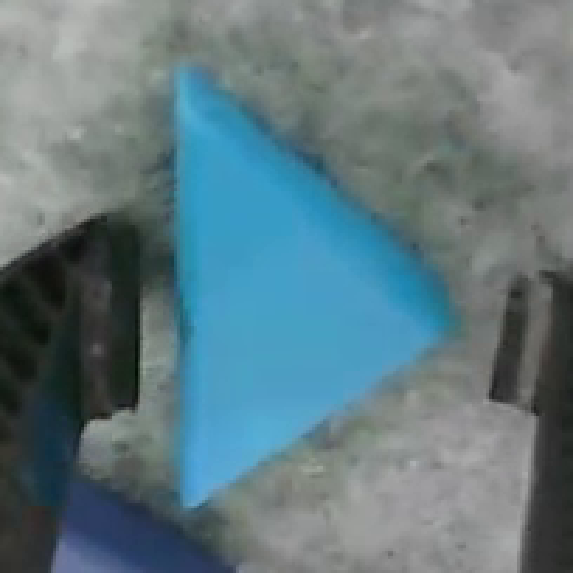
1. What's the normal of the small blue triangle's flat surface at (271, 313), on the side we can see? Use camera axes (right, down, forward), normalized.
x=-0.07, y=0.61, z=-0.79
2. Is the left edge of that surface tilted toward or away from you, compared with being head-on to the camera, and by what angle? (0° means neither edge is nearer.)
6° away from me
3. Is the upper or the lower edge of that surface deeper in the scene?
the lower edge
